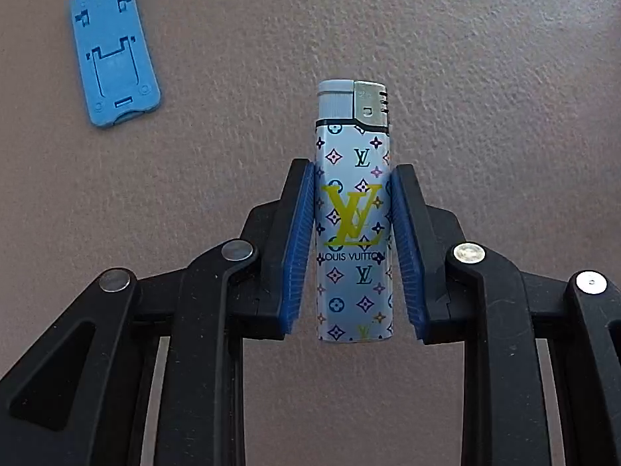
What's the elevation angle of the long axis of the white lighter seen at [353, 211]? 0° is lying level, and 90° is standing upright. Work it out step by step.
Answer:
Ends: lower [352, 342]; upper [353, 79]
Axis, upper to lower (right, down, forward): [-0.02, 1.00, 0.02]
Up: [0.09, -0.08, -0.99]
Result: 6 degrees
